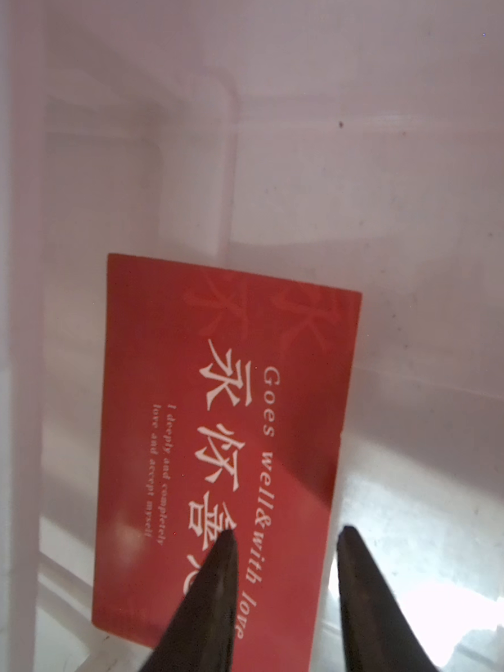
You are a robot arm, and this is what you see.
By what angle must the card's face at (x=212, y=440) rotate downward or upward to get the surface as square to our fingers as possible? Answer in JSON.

{"turn": "down", "degrees": 20}

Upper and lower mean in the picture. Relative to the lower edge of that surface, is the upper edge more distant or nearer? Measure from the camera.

nearer

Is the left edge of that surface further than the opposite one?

yes

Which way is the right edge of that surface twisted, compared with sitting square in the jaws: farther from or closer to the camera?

closer

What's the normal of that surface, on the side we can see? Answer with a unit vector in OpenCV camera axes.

x=-0.36, y=0.11, z=-0.93

